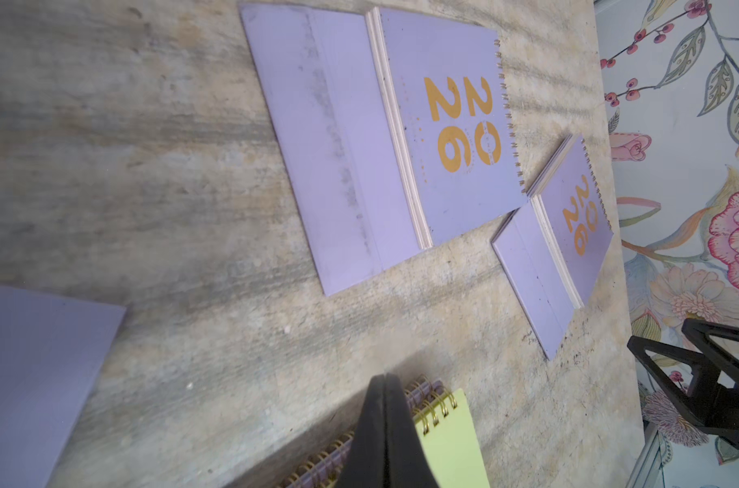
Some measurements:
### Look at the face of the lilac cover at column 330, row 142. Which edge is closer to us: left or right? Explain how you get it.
Normal (right, down, forward): (0.50, -0.04, -0.86)
Result: The left edge.

